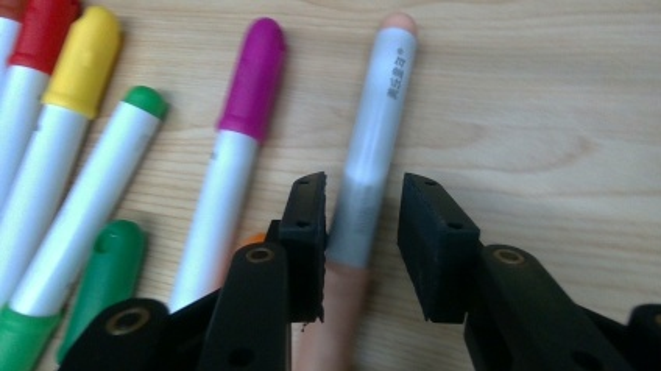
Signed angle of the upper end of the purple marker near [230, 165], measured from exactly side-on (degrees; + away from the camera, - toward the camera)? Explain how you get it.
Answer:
Ends: upper [272, 20]; lower [188, 313]
Axis, lower to upper (right, down, forward): x=0.23, y=-0.96, z=0.15
Result: 9
